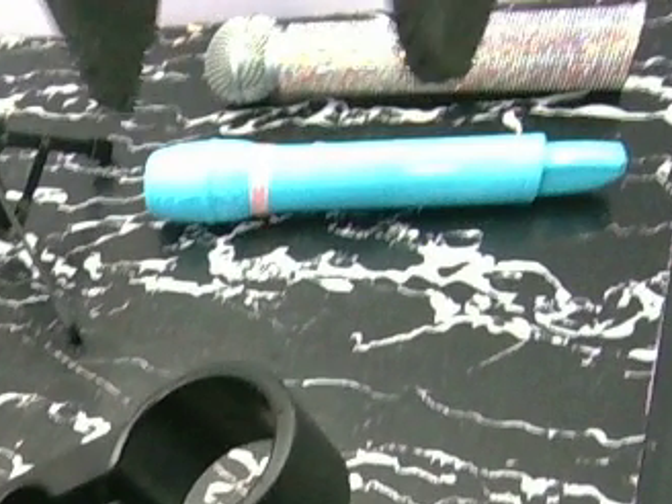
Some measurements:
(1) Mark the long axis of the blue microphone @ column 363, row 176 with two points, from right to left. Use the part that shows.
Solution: column 627, row 167 and column 144, row 184
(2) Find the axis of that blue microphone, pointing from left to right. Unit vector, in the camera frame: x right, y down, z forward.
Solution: [1.00, 0.04, -0.02]
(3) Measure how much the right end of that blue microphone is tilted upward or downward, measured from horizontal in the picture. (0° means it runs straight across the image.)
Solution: up by 2 degrees
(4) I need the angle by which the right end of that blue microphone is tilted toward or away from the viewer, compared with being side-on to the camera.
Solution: 0 degrees
